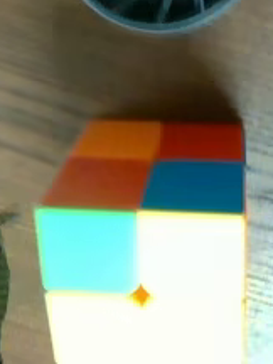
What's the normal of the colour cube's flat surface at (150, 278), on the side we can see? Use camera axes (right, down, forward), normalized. x=-0.15, y=0.47, z=-0.87
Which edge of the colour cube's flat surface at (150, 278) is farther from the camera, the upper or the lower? lower
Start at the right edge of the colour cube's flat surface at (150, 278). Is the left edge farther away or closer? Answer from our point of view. farther away
